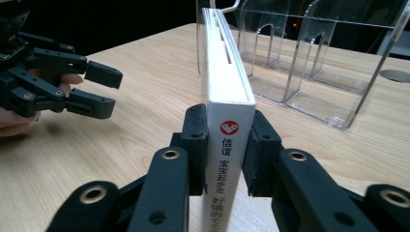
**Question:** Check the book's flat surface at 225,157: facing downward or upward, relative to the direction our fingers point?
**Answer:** down

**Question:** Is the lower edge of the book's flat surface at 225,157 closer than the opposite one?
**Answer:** no

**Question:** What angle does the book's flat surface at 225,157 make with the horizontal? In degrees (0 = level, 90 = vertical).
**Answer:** 84 degrees

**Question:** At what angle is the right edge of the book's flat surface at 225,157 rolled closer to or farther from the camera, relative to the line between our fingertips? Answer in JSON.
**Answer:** {"direction": "farther", "degrees": 1}

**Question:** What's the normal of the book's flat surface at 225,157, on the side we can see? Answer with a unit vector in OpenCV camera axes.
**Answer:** (0.01, 0.51, -0.86)

